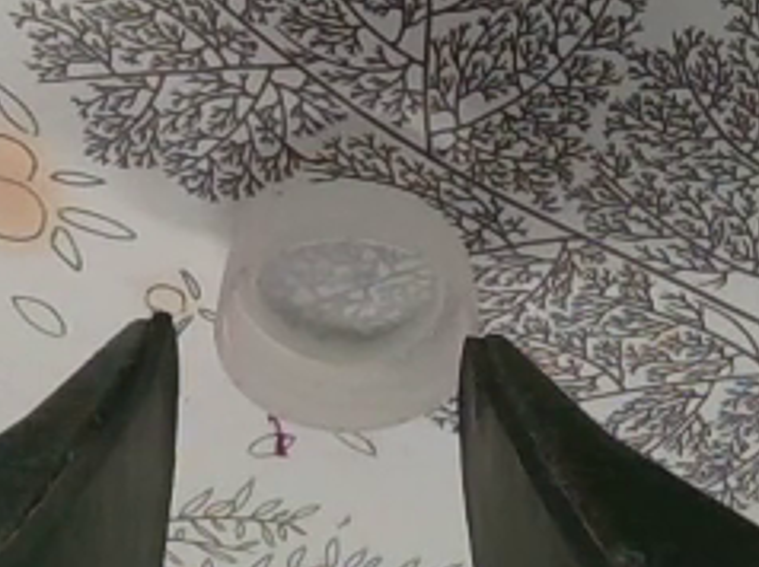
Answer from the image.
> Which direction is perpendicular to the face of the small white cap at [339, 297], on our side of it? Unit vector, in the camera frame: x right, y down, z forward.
x=-0.06, y=0.53, z=-0.84
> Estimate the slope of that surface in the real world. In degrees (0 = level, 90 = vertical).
6 degrees
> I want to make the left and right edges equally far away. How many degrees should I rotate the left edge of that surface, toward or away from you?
Turn it toward me by 6 degrees
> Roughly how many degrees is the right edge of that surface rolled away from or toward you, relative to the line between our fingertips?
Toward by 5 degrees
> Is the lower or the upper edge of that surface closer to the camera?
Upper
